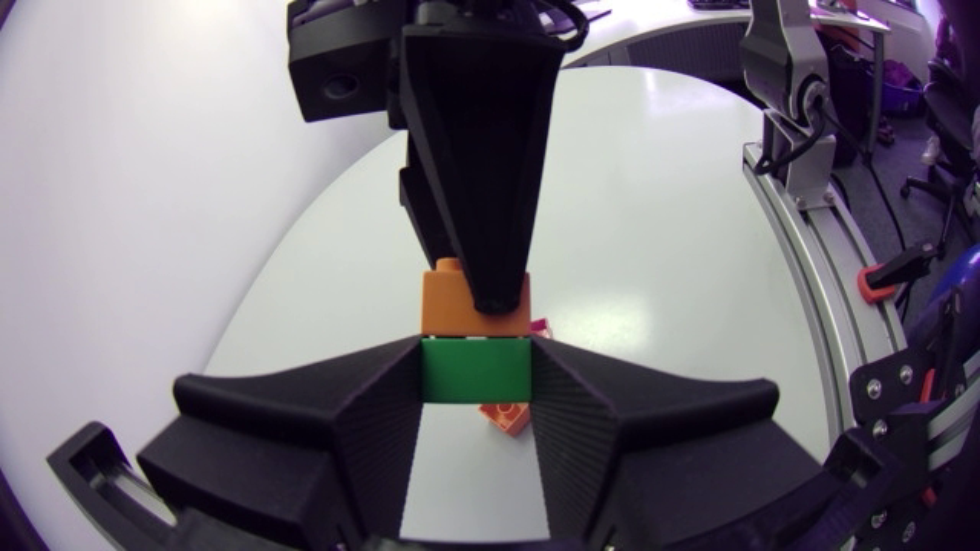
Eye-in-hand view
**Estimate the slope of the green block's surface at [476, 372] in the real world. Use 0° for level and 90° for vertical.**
40°.

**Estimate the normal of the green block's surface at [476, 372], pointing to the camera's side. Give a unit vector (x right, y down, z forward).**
[0.03, -0.15, -0.99]

